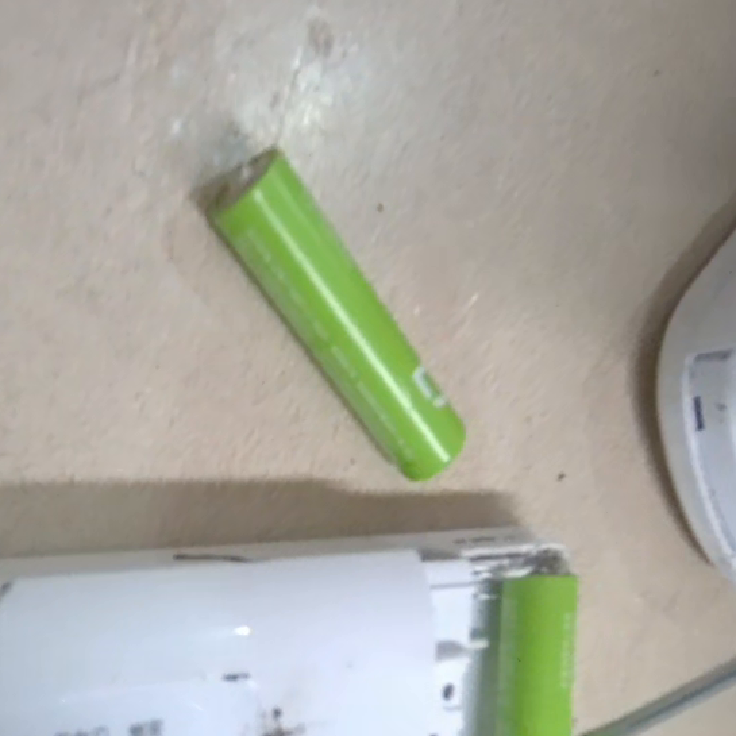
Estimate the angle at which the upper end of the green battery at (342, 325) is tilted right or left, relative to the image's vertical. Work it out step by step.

Ends: upper (234, 174); lower (444, 467)
Result: 36° left.

